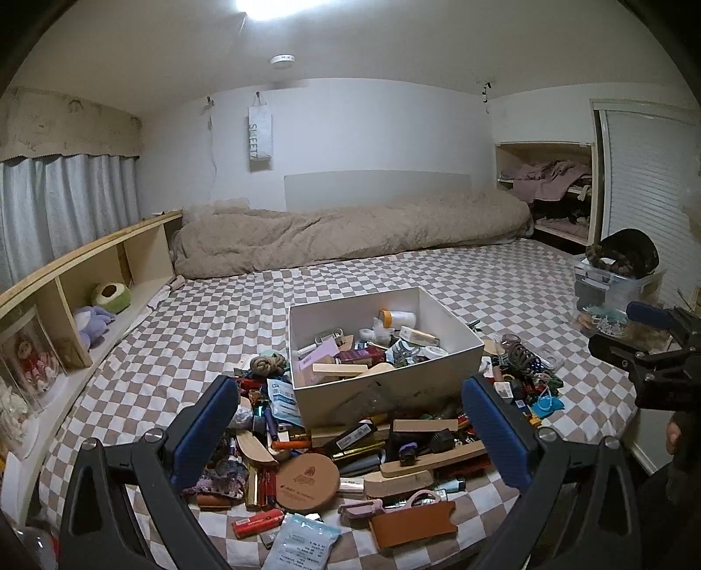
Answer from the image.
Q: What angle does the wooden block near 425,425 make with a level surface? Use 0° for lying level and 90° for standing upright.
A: 8°.
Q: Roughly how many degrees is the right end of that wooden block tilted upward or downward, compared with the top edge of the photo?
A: 3° up.
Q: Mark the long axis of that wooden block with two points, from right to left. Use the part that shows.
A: 458,423 and 393,426
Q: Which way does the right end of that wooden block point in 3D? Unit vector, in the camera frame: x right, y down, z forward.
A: [1.00, 0.08, 0.05]
